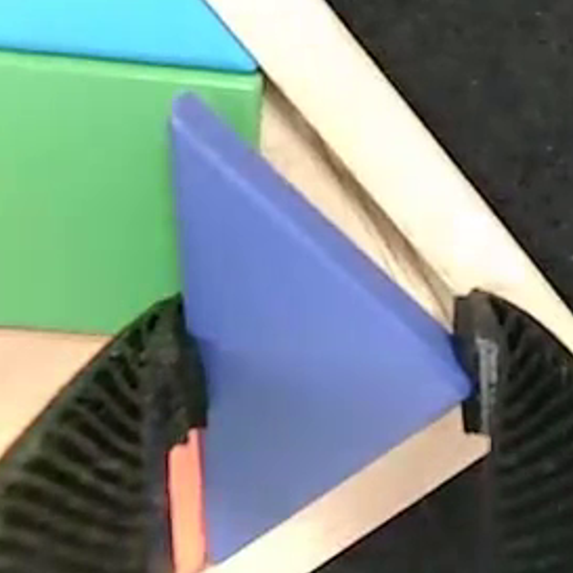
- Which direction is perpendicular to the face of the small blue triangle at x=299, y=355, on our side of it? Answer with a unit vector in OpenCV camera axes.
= x=-0.34, y=0.49, z=-0.80
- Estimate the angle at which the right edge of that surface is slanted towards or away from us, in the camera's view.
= 23° towards
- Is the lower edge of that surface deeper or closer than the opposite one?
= Deeper
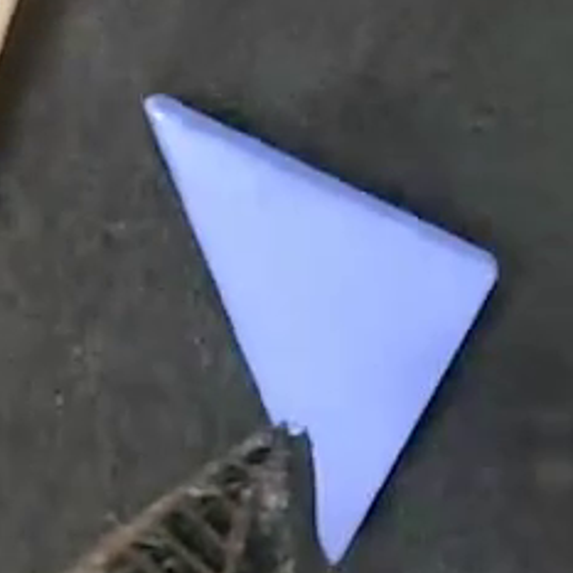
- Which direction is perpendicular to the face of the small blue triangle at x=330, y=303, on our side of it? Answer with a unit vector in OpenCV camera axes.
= x=-0.06, y=0.28, z=-0.96
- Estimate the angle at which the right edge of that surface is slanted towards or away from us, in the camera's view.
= 2° towards
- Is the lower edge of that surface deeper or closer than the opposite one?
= Deeper
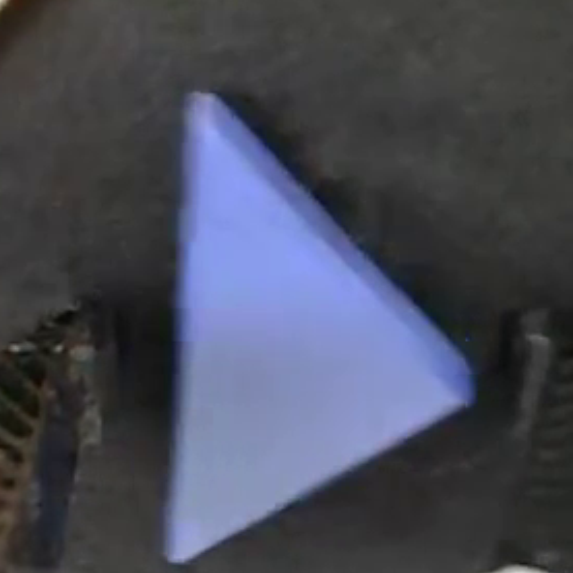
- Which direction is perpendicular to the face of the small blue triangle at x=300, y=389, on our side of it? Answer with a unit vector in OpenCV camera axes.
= x=0.04, y=0.51, z=-0.86
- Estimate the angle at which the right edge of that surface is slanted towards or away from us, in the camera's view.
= 4° away
